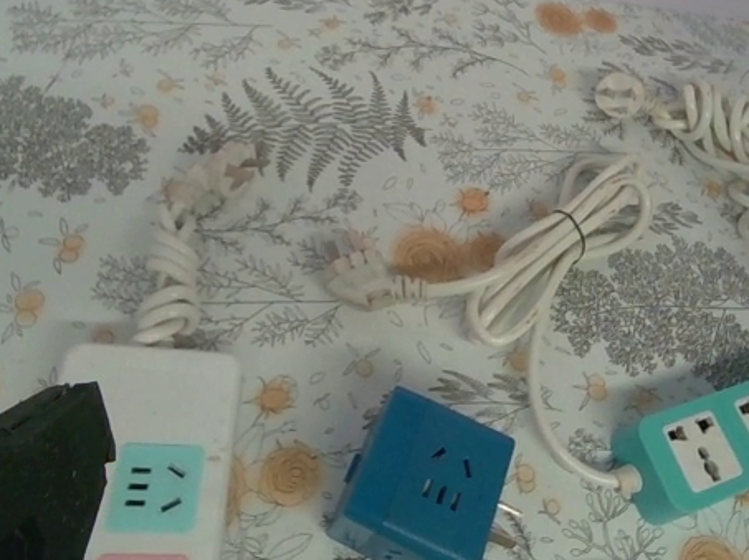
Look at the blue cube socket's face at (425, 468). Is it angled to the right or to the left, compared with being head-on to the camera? To the right
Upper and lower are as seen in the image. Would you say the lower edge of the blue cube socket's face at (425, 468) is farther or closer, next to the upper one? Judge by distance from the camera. Closer
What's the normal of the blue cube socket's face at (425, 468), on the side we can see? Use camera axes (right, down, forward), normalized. [0.17, -0.44, -0.88]
